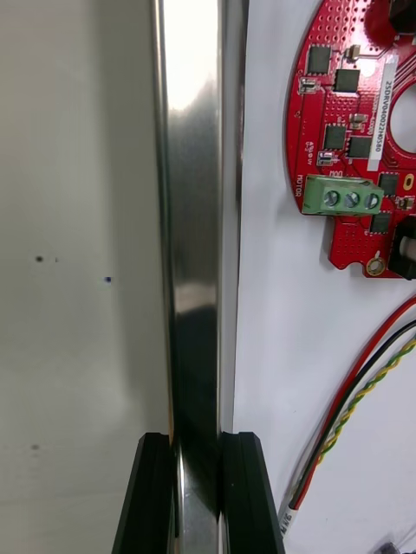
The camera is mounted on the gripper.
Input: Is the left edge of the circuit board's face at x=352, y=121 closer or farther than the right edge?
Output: Closer
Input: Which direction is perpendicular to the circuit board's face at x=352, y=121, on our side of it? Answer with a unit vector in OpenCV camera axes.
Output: (0.11, 0.32, -0.94)
